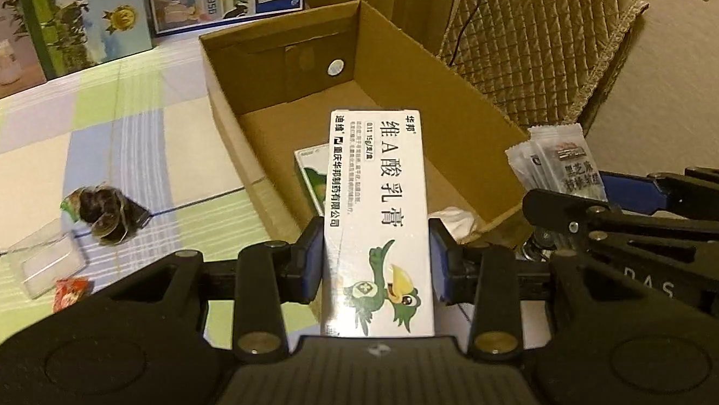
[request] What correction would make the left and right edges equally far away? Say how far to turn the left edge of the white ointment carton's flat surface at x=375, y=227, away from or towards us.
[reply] 0 deg
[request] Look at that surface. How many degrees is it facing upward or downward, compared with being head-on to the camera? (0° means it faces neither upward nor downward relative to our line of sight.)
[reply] Upward by 22 deg
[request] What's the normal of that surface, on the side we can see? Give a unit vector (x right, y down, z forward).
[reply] [-0.03, -0.42, -0.91]
